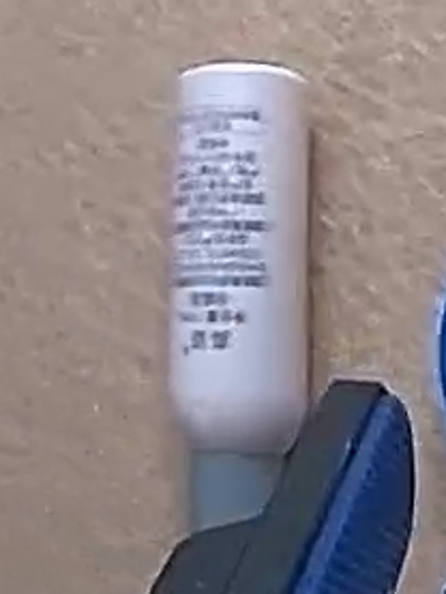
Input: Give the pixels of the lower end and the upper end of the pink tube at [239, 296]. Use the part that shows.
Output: [238, 530] and [249, 61]
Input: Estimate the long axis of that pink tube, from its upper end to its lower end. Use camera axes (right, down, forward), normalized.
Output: x=-0.04, y=1.00, z=-0.08
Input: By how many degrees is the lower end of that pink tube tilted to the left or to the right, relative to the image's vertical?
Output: 1° to the left.
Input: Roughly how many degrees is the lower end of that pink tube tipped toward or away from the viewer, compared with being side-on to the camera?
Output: 5° toward the viewer.
